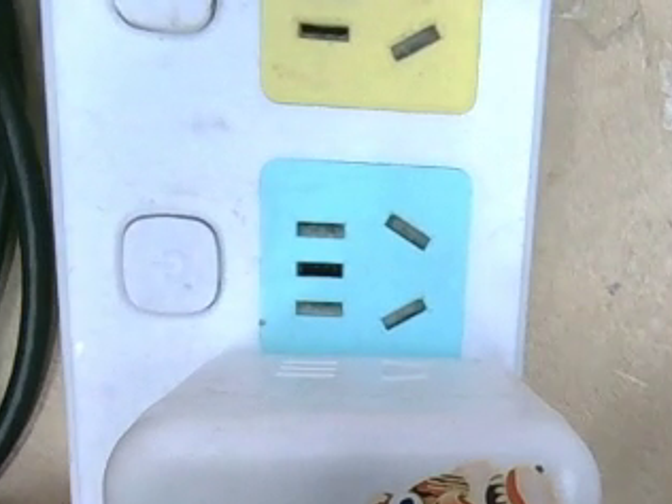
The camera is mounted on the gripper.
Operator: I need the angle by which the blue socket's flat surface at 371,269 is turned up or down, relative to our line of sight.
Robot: 3° down.
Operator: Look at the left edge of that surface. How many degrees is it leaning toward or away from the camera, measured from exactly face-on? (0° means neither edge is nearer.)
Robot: 4° toward the camera.
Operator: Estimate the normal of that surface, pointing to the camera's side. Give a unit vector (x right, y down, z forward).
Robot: (0.04, 0.03, -1.00)
